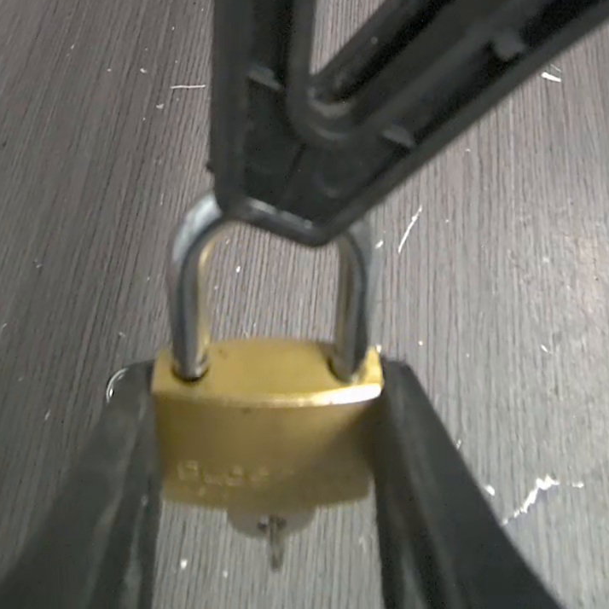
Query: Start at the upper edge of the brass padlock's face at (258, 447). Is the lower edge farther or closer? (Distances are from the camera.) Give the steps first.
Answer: Normal (right, down, forward): (-0.01, 0.57, -0.82)
Result: Farther.
